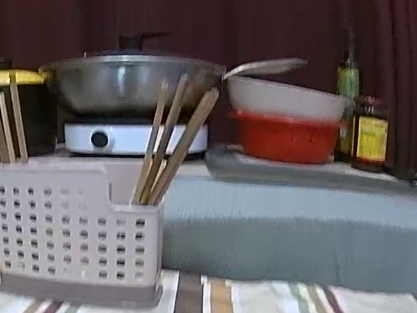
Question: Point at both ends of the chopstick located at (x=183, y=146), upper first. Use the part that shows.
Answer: (x=215, y=87) and (x=150, y=205)

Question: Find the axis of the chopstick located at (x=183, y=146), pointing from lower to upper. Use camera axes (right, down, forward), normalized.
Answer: x=0.47, y=-0.77, z=-0.43

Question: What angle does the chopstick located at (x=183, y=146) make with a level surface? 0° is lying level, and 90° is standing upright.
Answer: 55 degrees

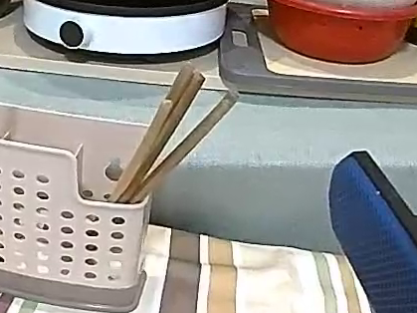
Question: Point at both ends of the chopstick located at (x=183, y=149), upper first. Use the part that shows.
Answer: (x=235, y=94) and (x=129, y=203)

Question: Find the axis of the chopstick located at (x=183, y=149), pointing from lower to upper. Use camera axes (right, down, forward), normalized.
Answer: x=0.55, y=-0.54, z=-0.64

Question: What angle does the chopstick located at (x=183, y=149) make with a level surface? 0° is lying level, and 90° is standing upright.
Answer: 55 degrees

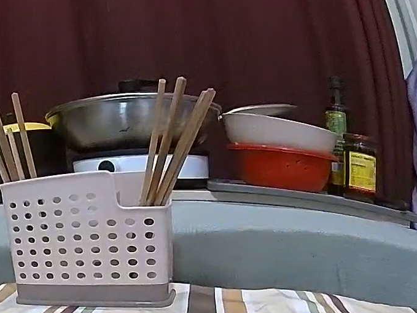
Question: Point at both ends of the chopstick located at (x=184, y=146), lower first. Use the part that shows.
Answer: (x=157, y=206) and (x=210, y=88)

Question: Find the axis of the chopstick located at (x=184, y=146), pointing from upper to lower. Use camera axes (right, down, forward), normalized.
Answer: x=-0.43, y=0.85, z=0.30

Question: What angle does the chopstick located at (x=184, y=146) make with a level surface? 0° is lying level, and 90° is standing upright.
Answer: 55 degrees

